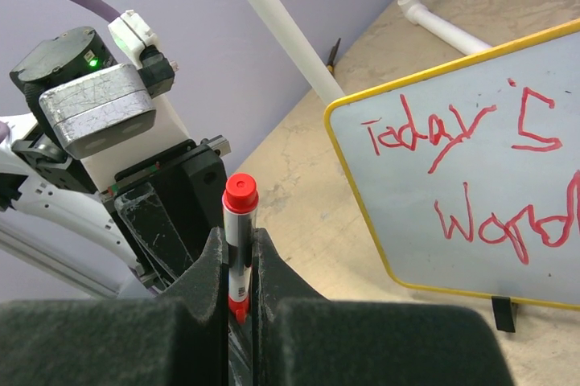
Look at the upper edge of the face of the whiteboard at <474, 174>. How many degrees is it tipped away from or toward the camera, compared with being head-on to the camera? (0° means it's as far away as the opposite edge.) toward the camera by 31°
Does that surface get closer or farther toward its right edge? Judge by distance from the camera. closer
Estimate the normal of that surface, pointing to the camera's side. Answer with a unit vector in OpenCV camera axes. [-0.54, 0.53, -0.65]
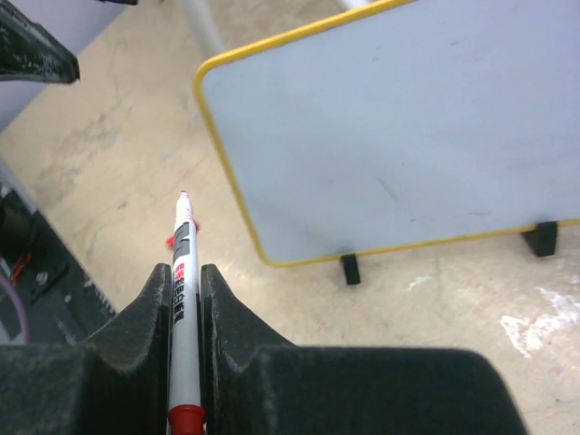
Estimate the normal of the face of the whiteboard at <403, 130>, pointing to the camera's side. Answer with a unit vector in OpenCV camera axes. [-0.04, 0.68, -0.73]
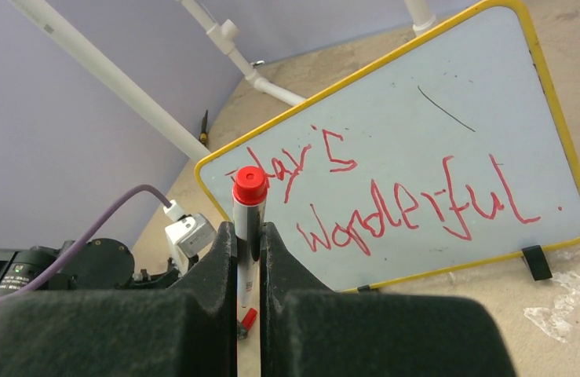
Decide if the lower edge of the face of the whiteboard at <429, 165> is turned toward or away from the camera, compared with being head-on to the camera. away from the camera
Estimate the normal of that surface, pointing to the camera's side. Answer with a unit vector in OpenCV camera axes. [-0.22, 0.50, -0.84]
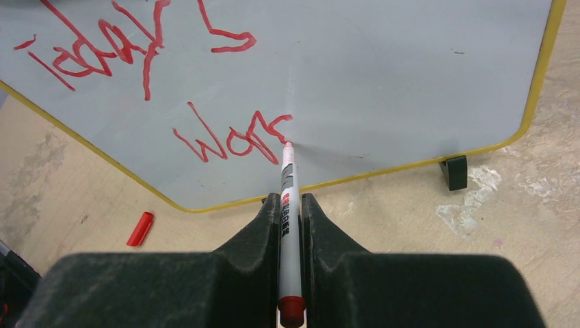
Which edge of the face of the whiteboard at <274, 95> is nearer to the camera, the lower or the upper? the upper edge
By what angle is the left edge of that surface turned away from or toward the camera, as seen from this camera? away from the camera by 4°
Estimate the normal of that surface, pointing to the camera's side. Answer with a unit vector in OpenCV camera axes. [-0.02, 0.78, -0.63]
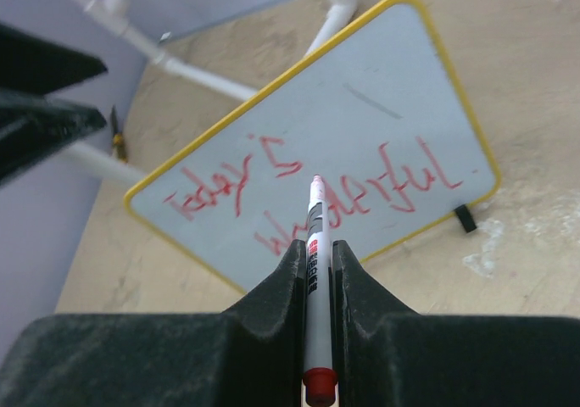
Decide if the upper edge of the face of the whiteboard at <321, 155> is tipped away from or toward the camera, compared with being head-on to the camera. toward the camera
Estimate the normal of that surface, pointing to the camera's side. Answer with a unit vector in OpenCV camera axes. [0.02, 0.62, -0.78]
